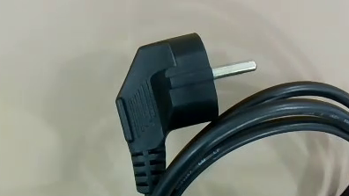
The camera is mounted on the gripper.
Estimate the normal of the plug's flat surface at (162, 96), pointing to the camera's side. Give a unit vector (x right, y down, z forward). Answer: x=0.08, y=0.16, z=-0.98
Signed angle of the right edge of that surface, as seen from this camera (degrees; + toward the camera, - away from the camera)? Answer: -2
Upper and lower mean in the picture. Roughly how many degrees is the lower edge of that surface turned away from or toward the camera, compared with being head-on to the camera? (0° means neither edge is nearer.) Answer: 9 degrees away.
